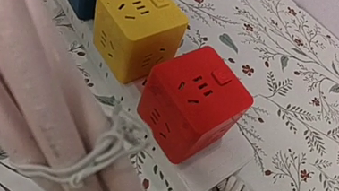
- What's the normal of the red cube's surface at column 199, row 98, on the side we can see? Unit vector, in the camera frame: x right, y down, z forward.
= [0.27, -0.50, -0.82]
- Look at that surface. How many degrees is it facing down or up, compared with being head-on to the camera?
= up by 32°
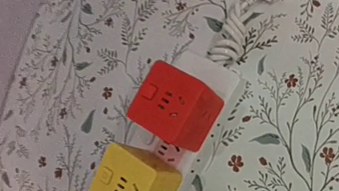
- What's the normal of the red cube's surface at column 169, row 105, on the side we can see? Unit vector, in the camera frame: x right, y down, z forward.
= [-0.42, -0.29, -0.86]
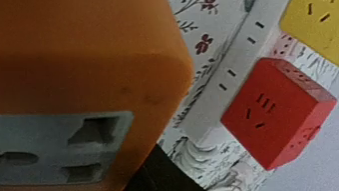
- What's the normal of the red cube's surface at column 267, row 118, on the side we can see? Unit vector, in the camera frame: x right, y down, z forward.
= [-0.69, -0.08, -0.72]
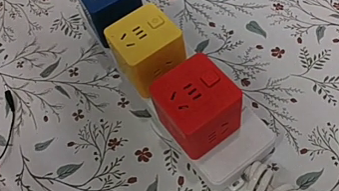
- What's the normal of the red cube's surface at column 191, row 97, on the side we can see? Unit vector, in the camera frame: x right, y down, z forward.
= [-0.14, -0.49, -0.86]
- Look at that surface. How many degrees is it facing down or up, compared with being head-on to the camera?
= up by 29°
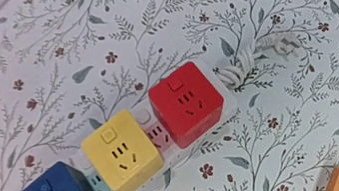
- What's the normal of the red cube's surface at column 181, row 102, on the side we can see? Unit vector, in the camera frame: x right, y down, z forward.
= [-0.05, -0.37, -0.93]
